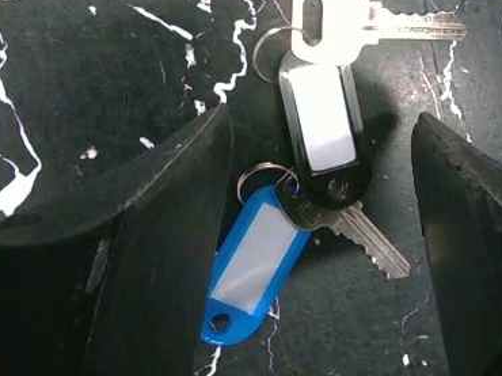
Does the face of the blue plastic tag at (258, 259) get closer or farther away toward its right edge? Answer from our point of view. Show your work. Normal (right, down, forward): (0.19, 0.32, -0.93)
Result: Farther away.
